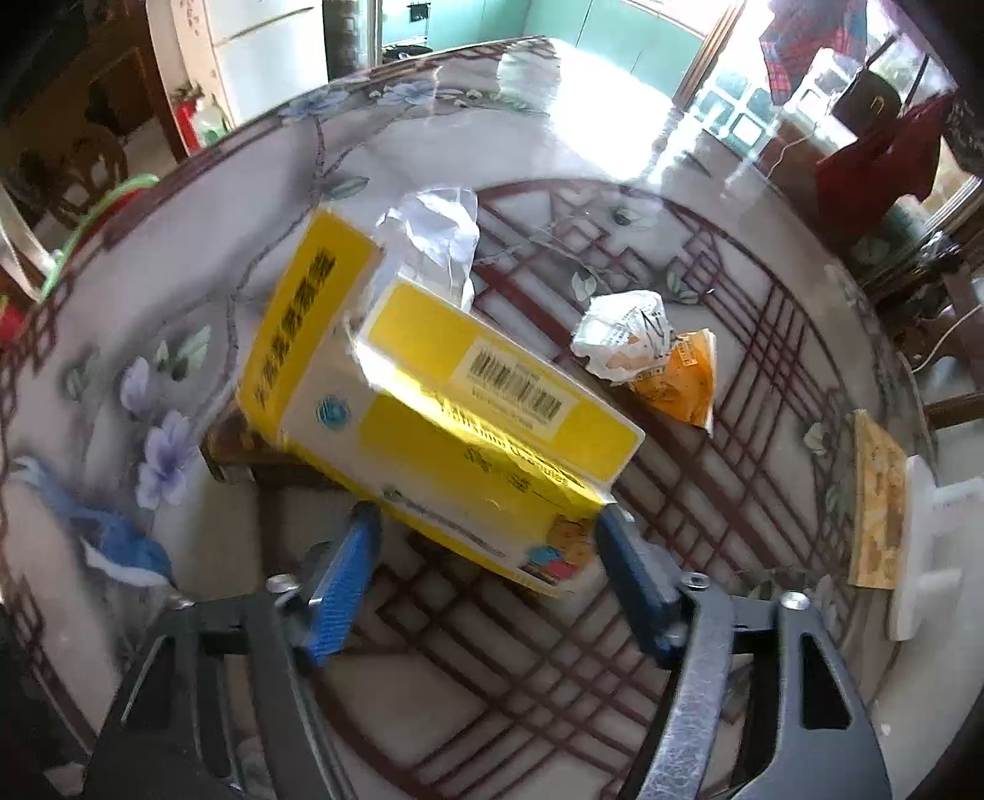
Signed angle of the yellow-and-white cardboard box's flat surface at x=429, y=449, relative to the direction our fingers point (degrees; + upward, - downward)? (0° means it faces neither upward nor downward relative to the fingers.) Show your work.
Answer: Normal (right, down, forward): (0.02, 0.29, -0.96)
Fingers: (-0.02, -0.25, 0.97)
Result: -3
